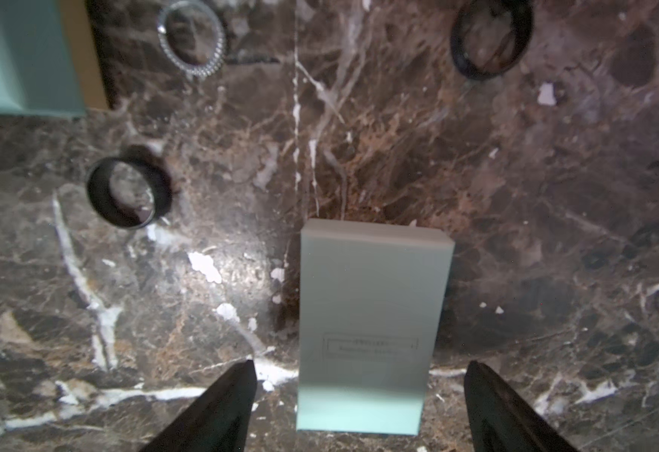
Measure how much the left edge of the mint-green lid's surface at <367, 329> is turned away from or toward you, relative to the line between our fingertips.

2° toward

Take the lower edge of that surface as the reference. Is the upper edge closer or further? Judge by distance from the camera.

closer

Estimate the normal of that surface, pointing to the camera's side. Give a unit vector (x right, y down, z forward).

(-0.08, 0.26, -0.96)

